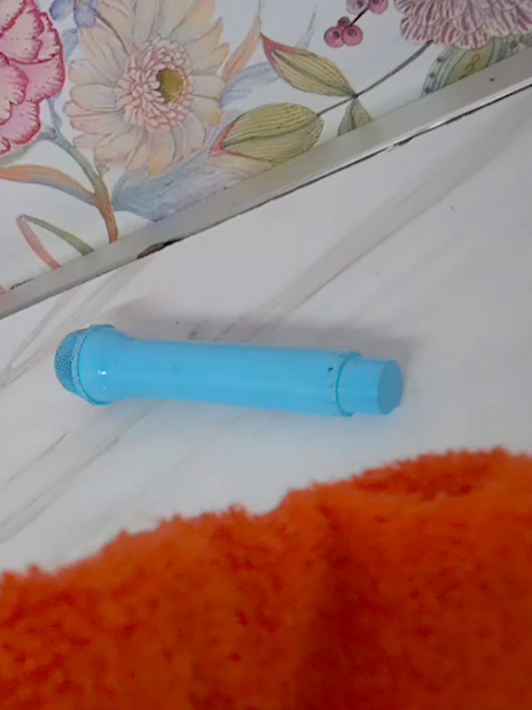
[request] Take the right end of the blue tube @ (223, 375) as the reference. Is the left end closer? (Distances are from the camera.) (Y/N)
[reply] N
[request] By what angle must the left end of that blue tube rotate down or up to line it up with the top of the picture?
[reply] turn it down by 5 degrees
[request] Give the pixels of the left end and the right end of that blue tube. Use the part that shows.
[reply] (55, 360) and (402, 391)
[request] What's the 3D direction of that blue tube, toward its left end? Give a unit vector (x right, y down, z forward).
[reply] x=-0.84, y=-0.07, z=0.54
